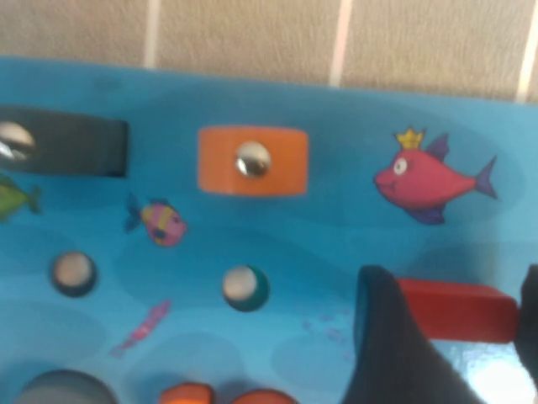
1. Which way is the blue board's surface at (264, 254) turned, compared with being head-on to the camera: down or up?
Down.
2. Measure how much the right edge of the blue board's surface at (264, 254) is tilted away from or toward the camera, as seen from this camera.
Toward by 1°.
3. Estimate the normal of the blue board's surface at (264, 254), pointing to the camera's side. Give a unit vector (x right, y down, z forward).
[0.00, 0.10, -1.00]
